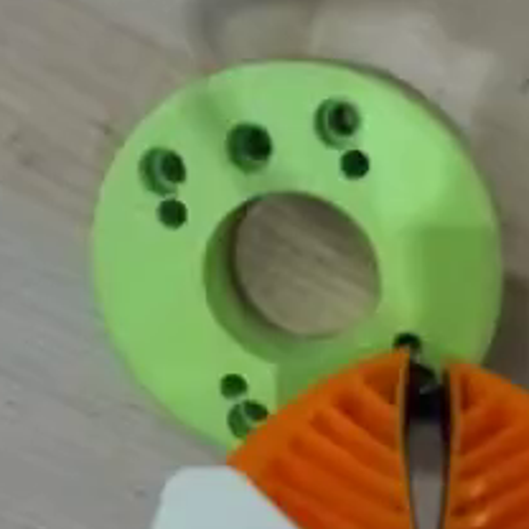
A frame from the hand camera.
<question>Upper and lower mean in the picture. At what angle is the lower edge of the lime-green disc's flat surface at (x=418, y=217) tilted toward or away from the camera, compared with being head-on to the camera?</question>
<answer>9 deg away.</answer>
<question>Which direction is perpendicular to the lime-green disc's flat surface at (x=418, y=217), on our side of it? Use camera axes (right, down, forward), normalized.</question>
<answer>(-0.21, 0.21, -0.95)</answer>
